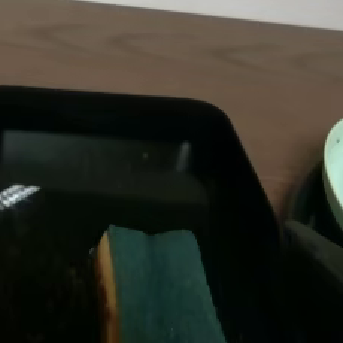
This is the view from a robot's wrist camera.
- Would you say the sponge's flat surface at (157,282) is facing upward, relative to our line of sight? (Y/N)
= Y
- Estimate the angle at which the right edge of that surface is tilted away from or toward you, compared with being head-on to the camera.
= 15° away from me.
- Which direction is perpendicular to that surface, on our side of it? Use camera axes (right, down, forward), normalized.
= [0.23, -0.70, -0.68]
